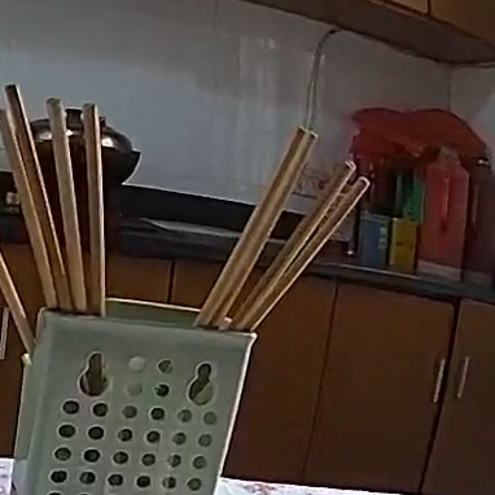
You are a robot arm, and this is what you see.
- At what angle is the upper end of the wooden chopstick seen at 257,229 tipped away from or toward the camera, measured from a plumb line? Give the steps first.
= Ends: upper 307,129; lower 203,329
Axis, lower to upper (right, down, forward): (0.49, -0.86, -0.12)
Up: (0.16, -0.99, -0.03)
Result: toward by 6 degrees
